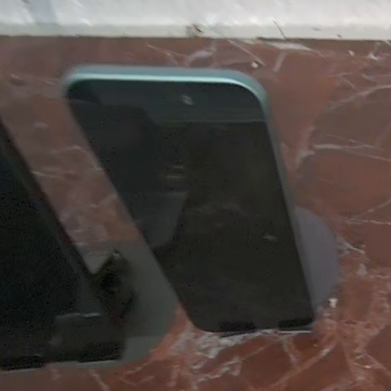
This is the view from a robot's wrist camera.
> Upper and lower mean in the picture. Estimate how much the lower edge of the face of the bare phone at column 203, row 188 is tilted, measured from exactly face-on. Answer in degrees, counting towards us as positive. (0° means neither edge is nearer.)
-39
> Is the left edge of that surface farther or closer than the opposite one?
farther
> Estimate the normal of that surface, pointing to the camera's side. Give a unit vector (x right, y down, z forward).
x=-0.21, y=0.63, z=-0.75
